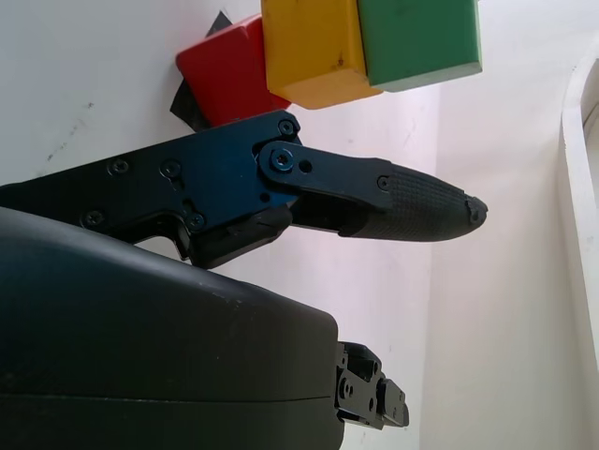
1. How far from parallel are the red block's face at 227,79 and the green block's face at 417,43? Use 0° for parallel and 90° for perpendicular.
28°.
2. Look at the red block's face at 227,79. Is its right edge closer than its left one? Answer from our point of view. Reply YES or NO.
YES
